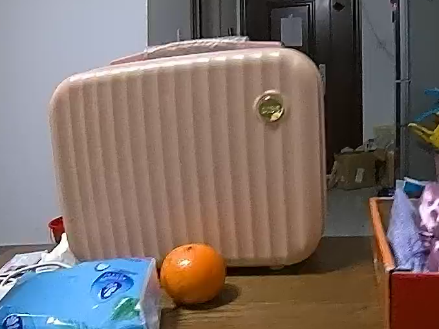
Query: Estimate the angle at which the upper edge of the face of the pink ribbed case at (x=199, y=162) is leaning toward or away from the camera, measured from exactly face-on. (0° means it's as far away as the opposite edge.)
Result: toward by 9°
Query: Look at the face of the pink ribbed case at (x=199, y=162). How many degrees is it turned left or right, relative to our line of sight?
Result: left by 15°
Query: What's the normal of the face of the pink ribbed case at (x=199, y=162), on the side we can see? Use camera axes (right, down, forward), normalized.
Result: [-0.22, 0.16, -0.96]
